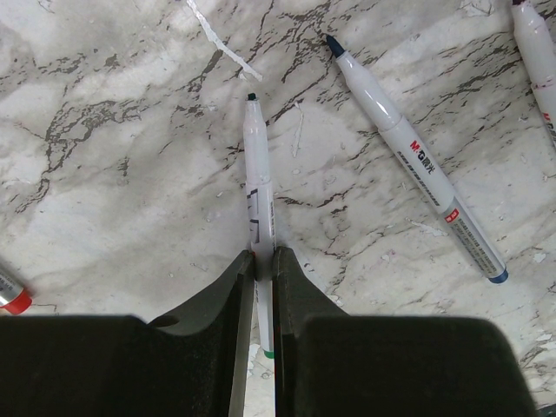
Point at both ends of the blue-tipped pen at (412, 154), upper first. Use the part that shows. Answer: (326, 35) and (502, 282)
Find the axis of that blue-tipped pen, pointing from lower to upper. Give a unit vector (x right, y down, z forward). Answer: (-0.66, -0.65, -0.38)
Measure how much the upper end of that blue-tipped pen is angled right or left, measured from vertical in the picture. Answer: Left by 36 degrees.
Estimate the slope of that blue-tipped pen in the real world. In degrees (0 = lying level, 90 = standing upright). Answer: 3 degrees.
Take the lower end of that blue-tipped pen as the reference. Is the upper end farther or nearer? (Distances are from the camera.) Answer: Nearer.
